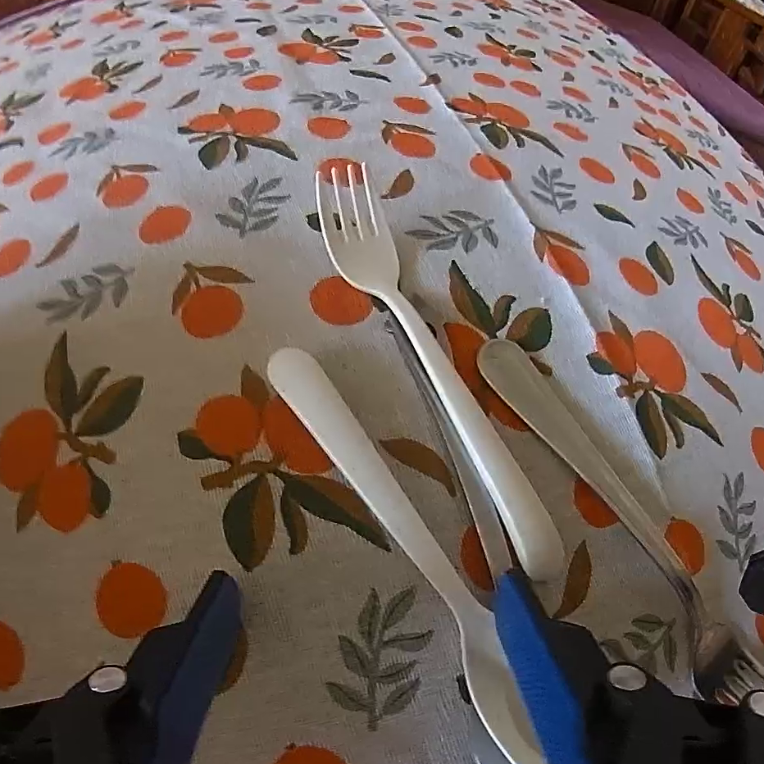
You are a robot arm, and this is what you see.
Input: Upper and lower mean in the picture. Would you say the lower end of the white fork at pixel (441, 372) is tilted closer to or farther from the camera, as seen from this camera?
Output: Closer
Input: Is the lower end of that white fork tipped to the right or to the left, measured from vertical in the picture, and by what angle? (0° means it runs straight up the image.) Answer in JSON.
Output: {"direction": "right", "degrees": 31}
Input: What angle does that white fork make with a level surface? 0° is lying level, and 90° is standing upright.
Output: 2 degrees
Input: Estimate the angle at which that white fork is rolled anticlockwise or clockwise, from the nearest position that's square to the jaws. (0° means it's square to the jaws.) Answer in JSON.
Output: {"direction": "anticlockwise", "degrees": 31}
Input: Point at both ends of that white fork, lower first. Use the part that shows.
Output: (558, 578) and (312, 175)
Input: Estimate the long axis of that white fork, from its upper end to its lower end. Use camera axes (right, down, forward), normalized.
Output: (0.44, 0.79, -0.43)
